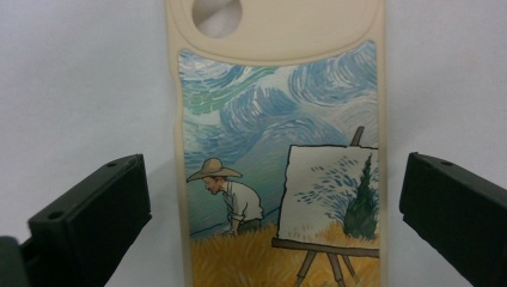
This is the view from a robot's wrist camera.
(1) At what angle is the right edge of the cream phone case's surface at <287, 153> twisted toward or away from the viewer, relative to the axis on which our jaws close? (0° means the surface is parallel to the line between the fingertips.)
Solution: away by 1°
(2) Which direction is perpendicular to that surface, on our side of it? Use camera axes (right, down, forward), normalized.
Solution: [0.01, -0.02, -1.00]
